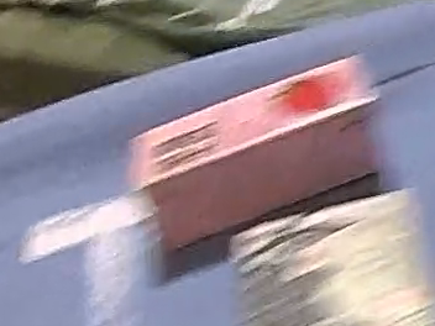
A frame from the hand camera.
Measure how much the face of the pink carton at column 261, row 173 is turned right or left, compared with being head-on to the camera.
4° right

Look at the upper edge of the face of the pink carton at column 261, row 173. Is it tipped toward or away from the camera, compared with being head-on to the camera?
toward

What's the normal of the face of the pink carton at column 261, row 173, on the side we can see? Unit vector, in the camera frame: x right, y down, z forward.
x=0.00, y=0.44, z=-0.90

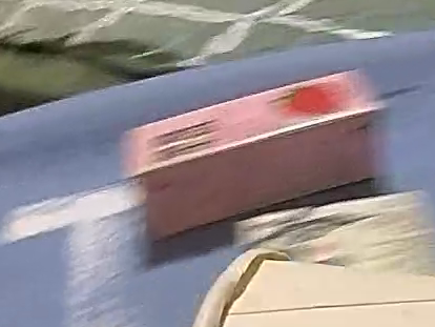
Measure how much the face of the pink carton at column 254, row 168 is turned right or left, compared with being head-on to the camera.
8° right

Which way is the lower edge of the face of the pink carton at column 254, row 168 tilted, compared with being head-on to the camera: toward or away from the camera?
away

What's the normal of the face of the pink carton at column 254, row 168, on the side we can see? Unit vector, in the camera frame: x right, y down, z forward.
x=0.07, y=0.41, z=-0.91

